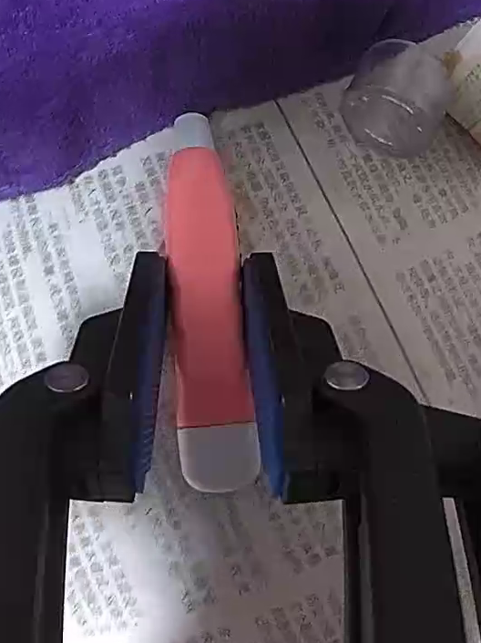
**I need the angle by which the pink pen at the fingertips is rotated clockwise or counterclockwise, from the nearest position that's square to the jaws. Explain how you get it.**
Ends: upper column 188, row 115; lower column 221, row 492
Axis, lower to upper (right, down, forward): (-0.11, -0.98, 0.15)
Fingers: (-0.07, -0.58, 0.81)
Result: counterclockwise by 7°

